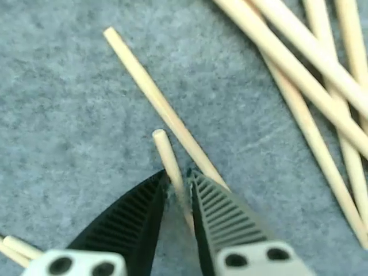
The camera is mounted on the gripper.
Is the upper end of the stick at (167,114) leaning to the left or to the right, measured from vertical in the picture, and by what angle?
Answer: Left by 36°
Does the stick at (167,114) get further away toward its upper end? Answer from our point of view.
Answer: No
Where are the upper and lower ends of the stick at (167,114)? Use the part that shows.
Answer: (106,29) and (223,192)
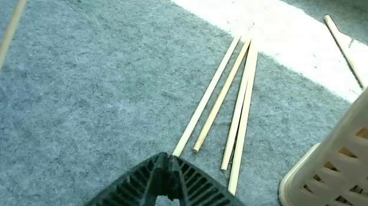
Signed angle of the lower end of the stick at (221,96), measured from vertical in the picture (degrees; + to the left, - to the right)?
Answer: 26
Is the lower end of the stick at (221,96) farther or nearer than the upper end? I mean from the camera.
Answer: Nearer
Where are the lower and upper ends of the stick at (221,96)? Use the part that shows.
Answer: (195,151) and (249,38)
